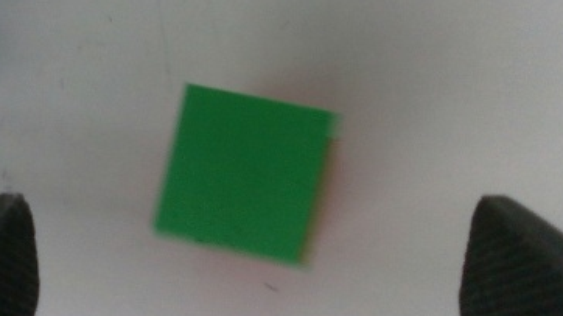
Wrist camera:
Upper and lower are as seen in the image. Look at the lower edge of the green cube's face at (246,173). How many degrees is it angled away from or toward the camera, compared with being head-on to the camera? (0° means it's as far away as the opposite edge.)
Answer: 4° toward
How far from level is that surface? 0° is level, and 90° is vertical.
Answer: 4°
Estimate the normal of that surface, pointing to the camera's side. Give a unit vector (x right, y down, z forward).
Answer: (0.03, -0.09, -1.00)
